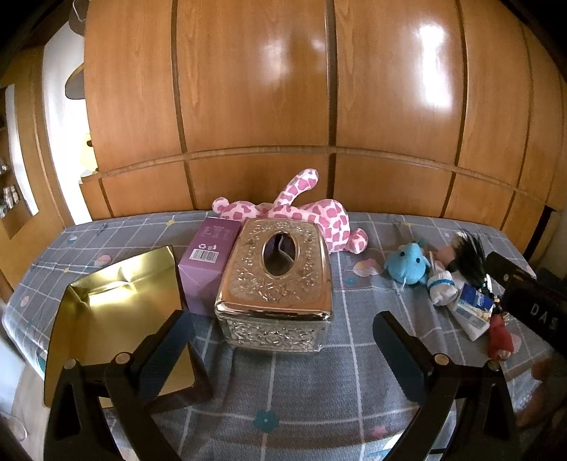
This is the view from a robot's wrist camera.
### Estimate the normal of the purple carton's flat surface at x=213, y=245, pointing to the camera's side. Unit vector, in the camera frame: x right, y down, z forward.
[0.16, -0.82, -0.55]

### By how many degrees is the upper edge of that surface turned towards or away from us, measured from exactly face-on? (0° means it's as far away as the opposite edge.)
51 degrees away from us.

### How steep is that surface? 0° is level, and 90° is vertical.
11 degrees.

